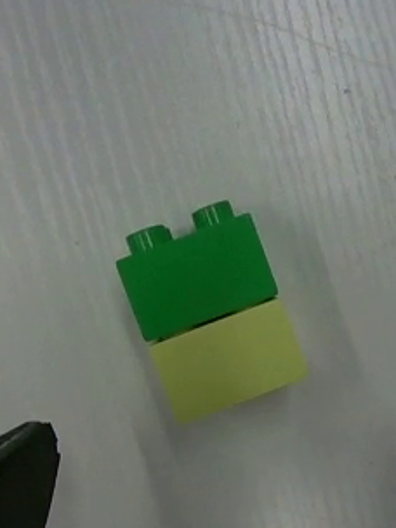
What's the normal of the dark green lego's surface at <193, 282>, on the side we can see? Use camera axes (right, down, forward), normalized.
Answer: [-0.03, 0.00, -1.00]
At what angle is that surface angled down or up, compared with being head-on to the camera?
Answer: 2° down
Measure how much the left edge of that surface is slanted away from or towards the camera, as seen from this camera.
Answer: 2° away from the camera
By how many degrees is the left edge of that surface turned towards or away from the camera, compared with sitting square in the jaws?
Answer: 4° towards the camera
